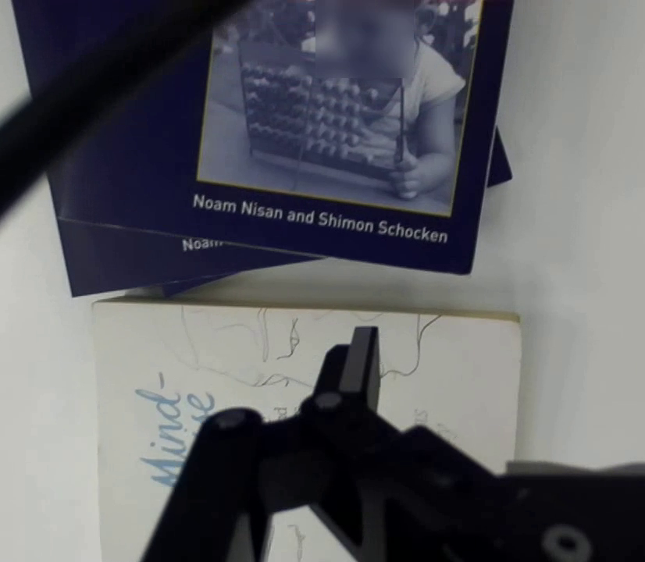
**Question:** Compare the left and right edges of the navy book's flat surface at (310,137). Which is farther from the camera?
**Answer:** left

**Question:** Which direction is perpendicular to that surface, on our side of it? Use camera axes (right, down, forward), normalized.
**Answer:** x=-0.19, y=0.09, z=-0.98

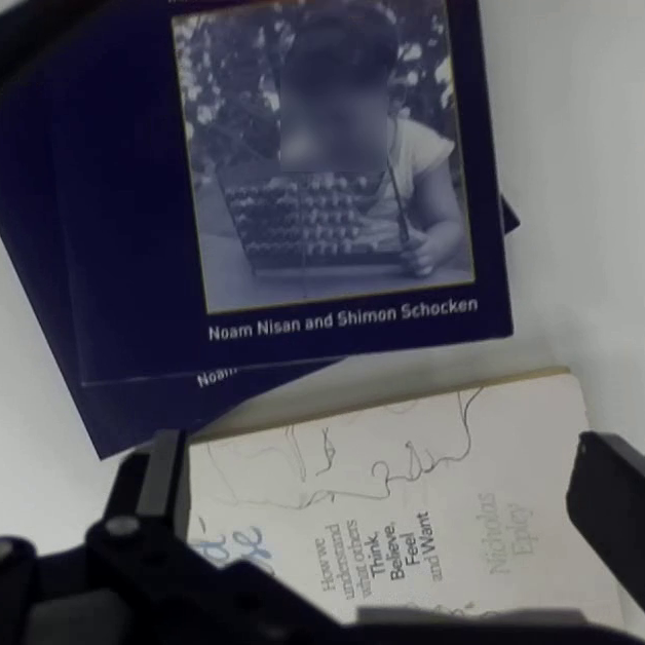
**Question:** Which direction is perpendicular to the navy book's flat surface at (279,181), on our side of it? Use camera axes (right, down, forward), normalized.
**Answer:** x=-0.02, y=-0.01, z=-1.00

